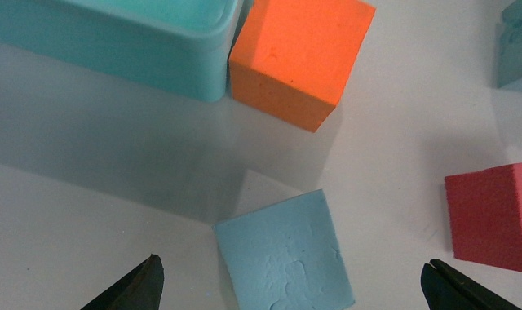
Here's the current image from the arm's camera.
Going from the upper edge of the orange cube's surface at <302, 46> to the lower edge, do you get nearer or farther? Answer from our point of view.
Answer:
nearer
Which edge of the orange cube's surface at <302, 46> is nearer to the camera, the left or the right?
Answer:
left
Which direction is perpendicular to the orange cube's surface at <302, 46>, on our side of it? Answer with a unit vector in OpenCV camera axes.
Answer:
[0.08, -0.16, -0.98]
